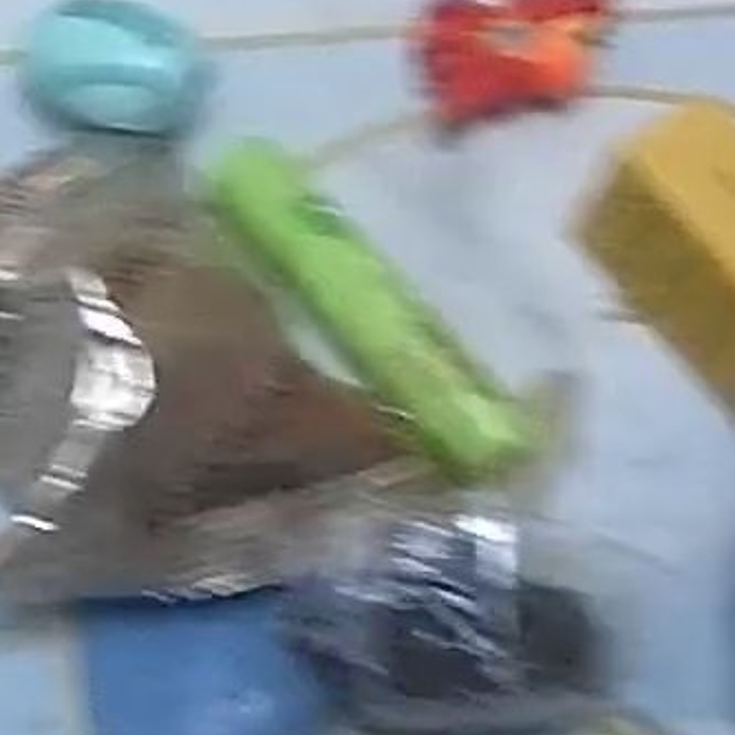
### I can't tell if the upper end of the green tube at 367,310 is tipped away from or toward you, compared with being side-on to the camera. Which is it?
Away from me

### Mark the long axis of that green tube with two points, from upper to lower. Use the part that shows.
225,149 and 509,471

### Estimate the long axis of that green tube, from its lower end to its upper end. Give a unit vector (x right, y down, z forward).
[-0.64, -0.73, 0.24]

